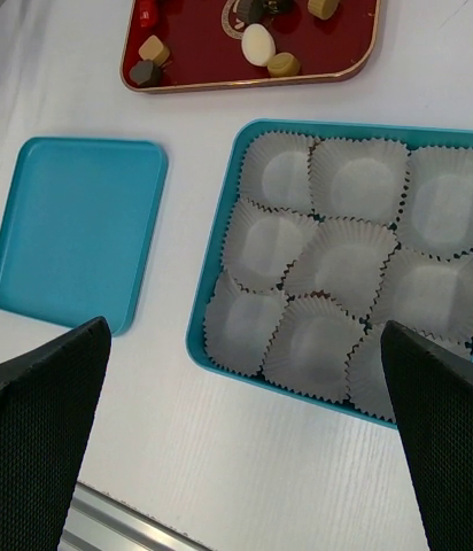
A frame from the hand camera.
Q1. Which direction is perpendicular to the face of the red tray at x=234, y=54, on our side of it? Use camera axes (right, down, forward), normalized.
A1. [-0.42, -0.15, -0.90]

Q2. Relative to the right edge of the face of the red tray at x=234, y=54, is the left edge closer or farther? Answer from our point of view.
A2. farther

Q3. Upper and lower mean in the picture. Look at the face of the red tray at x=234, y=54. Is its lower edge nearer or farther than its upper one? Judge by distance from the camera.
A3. nearer

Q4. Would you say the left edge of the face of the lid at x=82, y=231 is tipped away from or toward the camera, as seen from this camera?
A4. away from the camera

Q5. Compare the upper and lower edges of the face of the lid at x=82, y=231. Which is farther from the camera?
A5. the upper edge

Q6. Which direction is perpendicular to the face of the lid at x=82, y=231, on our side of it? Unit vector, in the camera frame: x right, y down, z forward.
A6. [-0.41, -0.14, -0.90]

